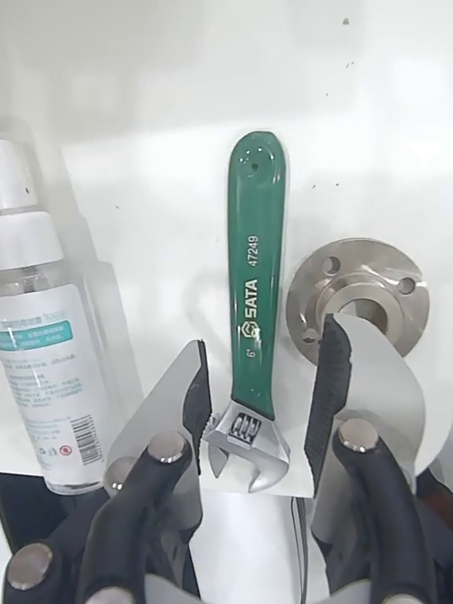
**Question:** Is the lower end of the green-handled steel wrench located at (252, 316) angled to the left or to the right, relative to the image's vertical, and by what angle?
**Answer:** 2 degrees to the left.

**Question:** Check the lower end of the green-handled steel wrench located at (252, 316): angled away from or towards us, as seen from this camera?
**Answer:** Away from us.

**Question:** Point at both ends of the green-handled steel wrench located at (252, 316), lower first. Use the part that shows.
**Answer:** (245, 491) and (260, 131)

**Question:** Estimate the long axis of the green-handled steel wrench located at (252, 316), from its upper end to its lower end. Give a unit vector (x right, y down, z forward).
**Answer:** x=-0.02, y=0.97, z=0.25

